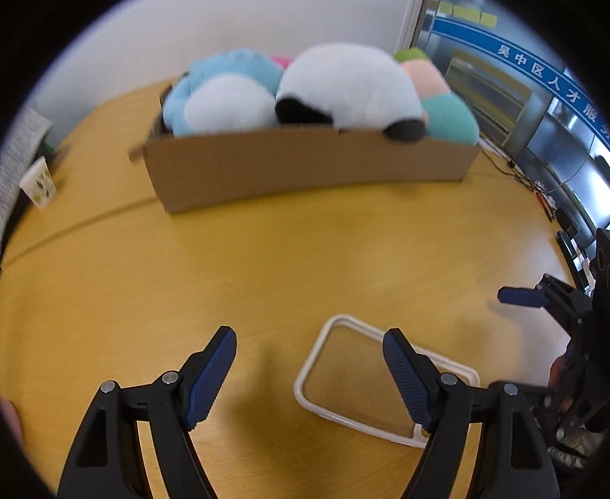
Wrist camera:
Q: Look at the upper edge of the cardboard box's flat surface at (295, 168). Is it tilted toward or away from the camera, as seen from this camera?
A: Toward.
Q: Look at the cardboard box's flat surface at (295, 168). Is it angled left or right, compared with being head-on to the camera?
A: Right.
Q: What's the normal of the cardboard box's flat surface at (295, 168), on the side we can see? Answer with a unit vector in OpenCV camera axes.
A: [0.30, 0.86, -0.42]
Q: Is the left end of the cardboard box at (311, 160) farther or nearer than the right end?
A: Nearer.
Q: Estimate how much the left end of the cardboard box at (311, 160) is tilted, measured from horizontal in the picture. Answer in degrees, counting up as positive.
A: -3
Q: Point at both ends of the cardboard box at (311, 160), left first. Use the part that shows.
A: (146, 187) and (478, 170)
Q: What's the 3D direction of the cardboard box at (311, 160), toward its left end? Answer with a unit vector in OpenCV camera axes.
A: [-0.93, 0.19, -0.30]
